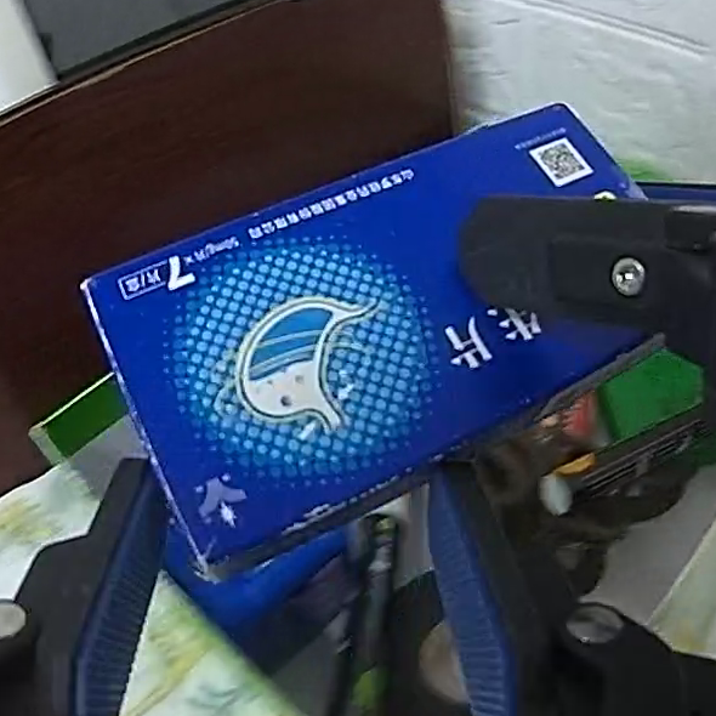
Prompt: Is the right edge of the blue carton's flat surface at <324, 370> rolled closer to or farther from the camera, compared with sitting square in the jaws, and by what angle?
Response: 0°.

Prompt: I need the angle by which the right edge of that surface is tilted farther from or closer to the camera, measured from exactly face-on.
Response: 3° farther.

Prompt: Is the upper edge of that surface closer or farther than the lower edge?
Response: Farther.

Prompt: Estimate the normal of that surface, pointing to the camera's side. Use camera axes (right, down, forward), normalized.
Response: [0.09, -0.37, -0.93]

